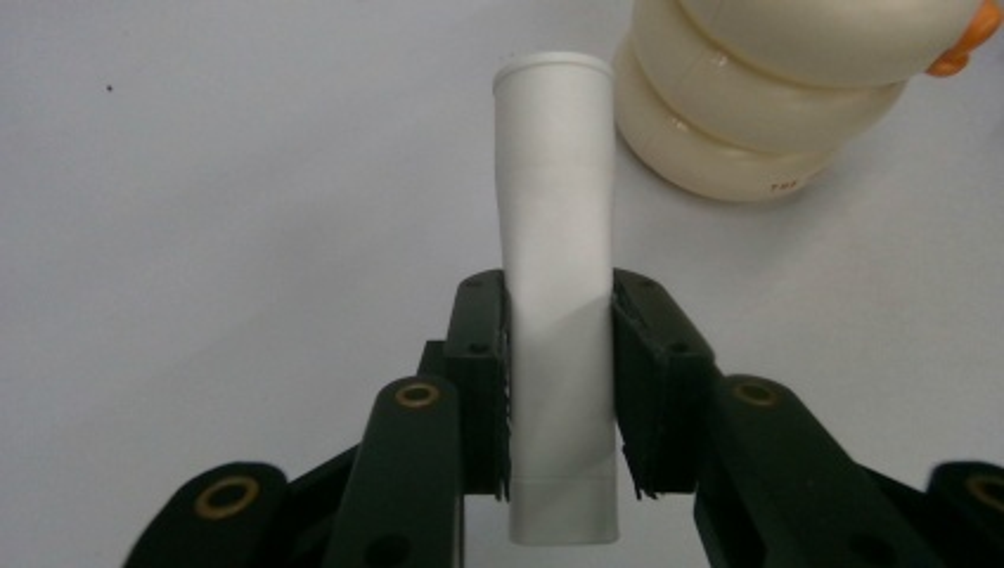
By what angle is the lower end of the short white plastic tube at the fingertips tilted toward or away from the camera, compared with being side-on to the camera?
Toward the camera by 6°

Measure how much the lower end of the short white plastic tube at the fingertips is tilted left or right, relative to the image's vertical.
Right by 1°

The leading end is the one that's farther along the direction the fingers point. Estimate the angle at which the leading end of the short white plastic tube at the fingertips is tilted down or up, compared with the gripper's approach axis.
Up by 65°

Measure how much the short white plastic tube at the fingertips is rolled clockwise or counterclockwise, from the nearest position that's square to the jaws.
Counterclockwise by 1°

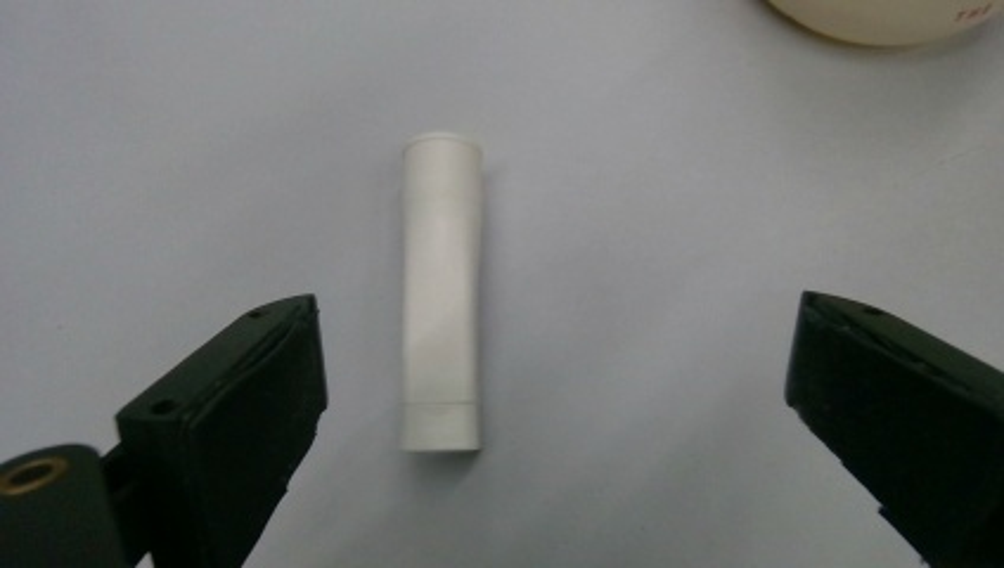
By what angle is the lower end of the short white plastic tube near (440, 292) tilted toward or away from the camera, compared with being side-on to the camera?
Toward the camera by 17°

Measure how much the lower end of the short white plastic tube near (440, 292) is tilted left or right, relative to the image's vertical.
Left by 1°

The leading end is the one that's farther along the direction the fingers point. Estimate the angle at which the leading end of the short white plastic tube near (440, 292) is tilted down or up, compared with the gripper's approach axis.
Up by 55°

